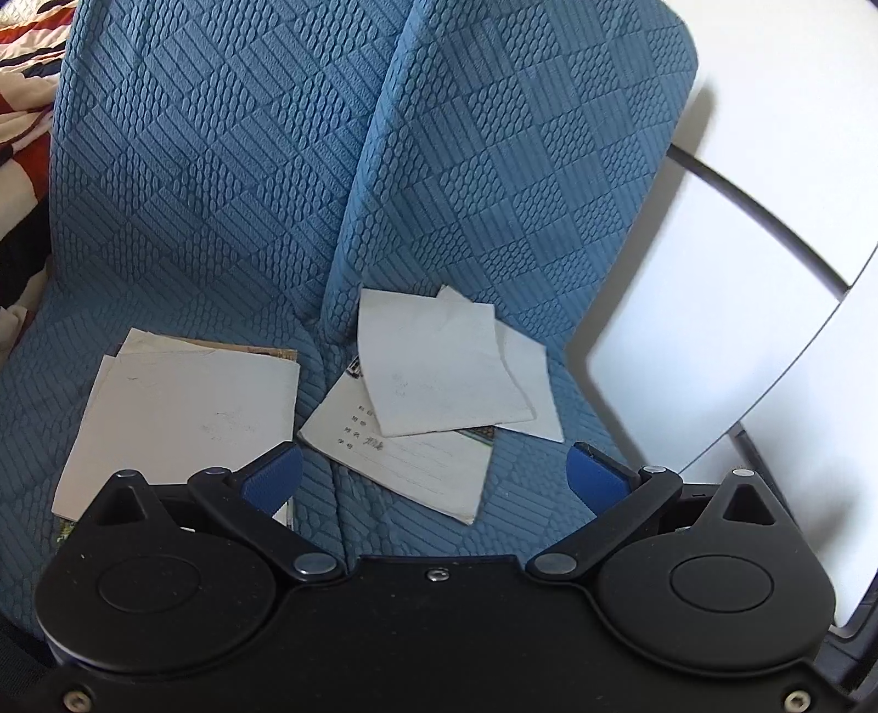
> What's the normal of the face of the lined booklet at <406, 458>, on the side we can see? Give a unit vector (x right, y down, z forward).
x=0.35, y=-0.71, z=-0.61
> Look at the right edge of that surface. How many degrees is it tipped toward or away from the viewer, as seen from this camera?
away by 21°
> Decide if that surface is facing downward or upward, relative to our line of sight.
up
